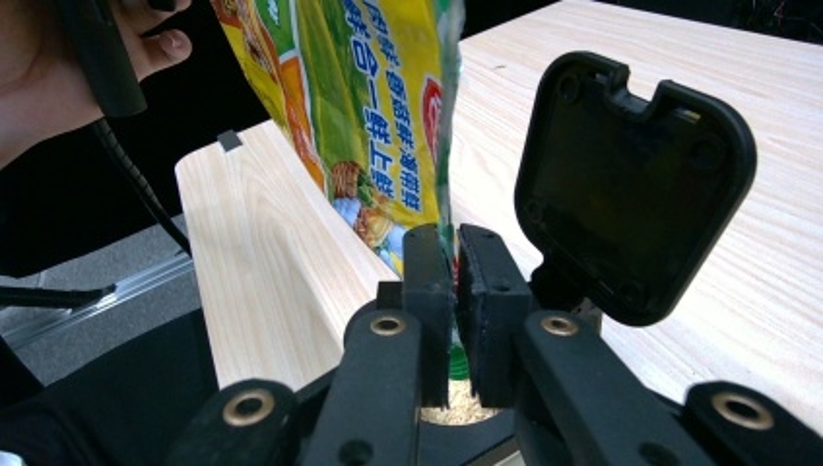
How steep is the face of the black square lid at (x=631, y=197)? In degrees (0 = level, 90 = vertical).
75 degrees.
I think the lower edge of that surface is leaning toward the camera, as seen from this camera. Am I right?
No.
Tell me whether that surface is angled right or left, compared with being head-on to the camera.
Left.
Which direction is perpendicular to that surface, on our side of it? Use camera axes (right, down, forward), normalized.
[-0.92, 0.20, -0.33]
